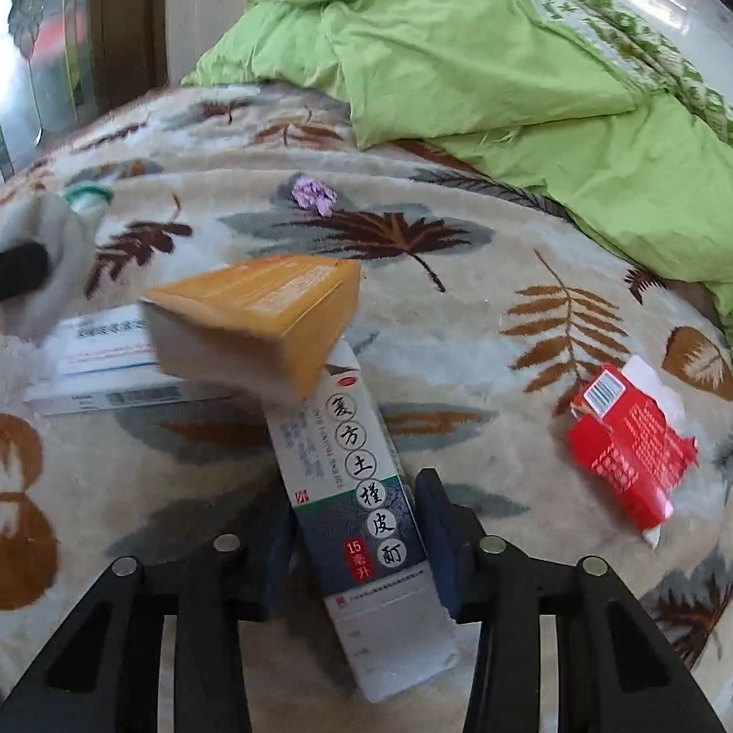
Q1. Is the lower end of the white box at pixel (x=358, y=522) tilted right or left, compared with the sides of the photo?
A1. Right

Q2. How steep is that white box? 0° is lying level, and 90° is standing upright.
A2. 5°

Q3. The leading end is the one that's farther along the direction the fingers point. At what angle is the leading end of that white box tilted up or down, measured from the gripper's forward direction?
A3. 52° up

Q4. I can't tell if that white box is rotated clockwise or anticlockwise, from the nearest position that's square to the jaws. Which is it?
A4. Anticlockwise

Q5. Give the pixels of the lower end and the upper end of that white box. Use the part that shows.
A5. (x=411, y=692) and (x=311, y=346)

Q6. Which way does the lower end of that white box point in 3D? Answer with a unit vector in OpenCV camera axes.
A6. [0.28, 0.87, -0.41]

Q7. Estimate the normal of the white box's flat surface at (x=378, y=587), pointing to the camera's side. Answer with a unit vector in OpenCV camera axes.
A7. [0.13, -0.42, -0.90]

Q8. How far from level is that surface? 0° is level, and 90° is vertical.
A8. 8°

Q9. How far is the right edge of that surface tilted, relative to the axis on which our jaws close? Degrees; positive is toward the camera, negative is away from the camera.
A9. -6

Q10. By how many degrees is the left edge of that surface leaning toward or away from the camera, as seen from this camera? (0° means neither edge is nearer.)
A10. 10° toward

